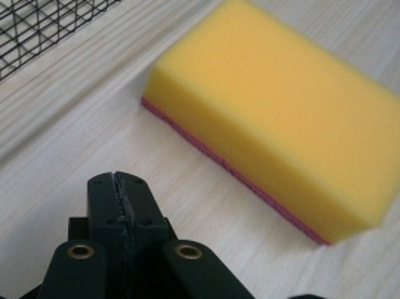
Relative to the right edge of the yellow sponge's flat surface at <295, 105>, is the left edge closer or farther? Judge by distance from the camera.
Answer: closer
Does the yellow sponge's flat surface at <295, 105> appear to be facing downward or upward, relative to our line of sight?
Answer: upward
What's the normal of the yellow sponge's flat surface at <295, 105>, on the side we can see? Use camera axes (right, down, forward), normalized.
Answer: [0.37, -0.45, -0.81]
